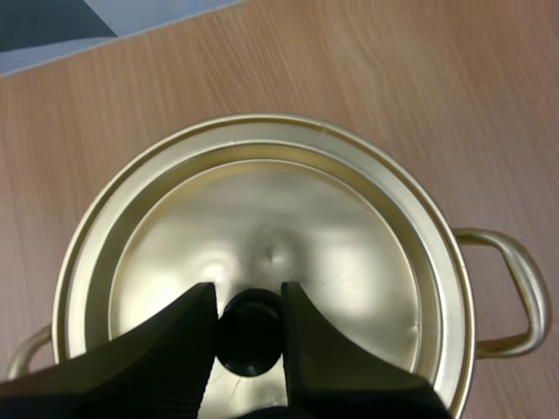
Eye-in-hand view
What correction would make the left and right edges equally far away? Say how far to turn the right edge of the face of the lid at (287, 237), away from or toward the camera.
turn it 5° away from the camera
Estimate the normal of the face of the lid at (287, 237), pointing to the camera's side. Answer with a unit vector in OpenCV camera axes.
(-0.12, -0.08, -0.99)
